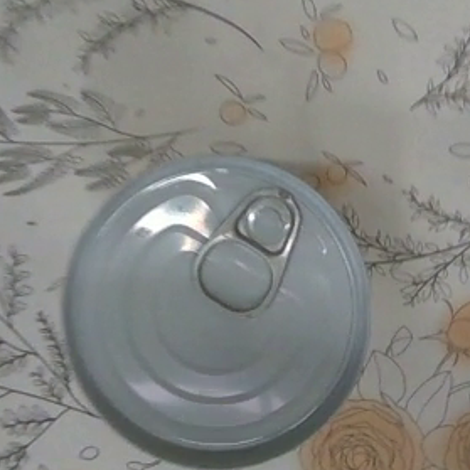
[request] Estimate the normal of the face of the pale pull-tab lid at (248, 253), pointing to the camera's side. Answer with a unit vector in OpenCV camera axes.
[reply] x=-0.06, y=0.08, z=-0.99
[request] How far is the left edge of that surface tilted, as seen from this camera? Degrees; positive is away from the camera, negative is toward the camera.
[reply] 3
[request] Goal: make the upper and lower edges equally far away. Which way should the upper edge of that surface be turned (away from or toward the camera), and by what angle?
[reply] Turn it 6° away from the camera.
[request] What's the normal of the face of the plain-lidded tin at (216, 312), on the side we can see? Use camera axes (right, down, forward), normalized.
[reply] x=-0.07, y=0.07, z=-0.99
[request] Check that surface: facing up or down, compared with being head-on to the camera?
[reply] Down.
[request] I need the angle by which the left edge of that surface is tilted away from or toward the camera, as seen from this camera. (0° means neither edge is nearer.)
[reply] 6° away.
